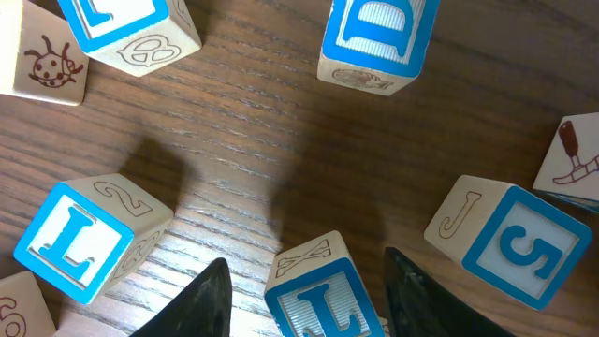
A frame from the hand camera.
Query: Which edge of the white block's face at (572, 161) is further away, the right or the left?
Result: The left edge
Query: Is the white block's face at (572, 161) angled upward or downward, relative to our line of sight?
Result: Upward
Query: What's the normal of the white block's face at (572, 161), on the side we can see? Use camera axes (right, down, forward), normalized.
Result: (-0.94, -0.34, 0.01)
